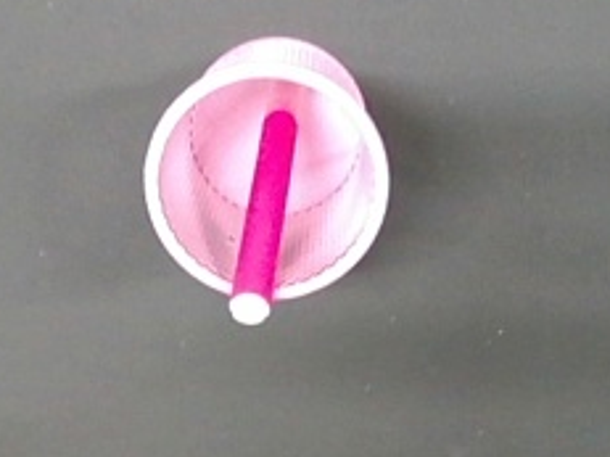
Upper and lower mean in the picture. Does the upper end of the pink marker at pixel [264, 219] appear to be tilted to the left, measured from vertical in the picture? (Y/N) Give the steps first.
Ends: upper [282, 111]; lower [247, 324]
Result: N

